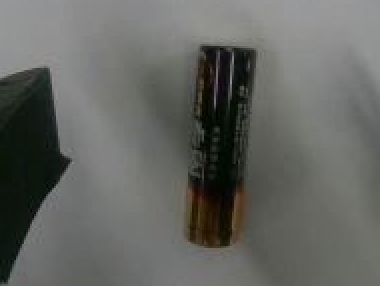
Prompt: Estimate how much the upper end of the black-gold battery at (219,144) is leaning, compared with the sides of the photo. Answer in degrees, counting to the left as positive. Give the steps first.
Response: Ends: upper (227,46); lower (210,246)
Result: -5

